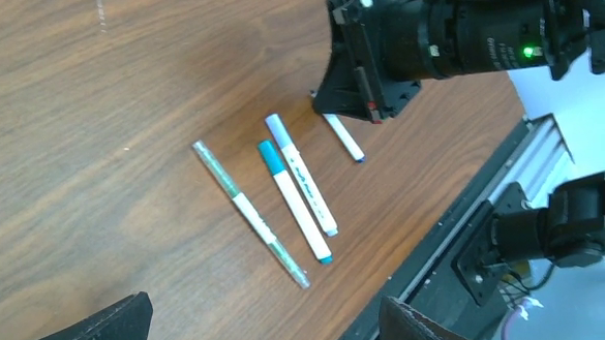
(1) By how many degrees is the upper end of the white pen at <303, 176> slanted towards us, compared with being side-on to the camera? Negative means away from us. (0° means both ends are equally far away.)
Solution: 3
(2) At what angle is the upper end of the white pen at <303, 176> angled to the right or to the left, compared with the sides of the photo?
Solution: Left by 28°
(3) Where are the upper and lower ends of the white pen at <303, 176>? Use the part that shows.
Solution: <270, 115> and <334, 235>
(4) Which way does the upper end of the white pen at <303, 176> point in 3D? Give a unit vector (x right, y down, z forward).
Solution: [-0.48, -0.88, -0.04]
